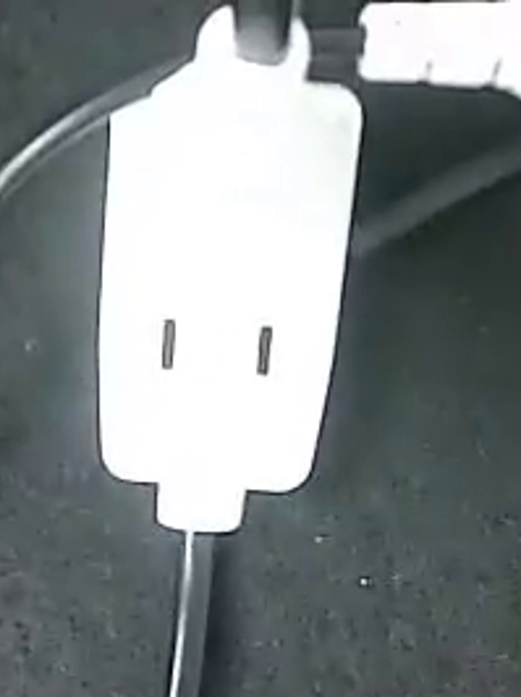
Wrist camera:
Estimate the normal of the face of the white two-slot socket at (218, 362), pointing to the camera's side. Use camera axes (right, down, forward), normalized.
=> [0.06, 0.29, -0.96]
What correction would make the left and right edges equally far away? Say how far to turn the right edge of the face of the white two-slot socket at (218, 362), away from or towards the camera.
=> turn it towards the camera by 2°
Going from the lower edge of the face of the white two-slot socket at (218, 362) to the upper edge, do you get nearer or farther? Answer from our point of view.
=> nearer
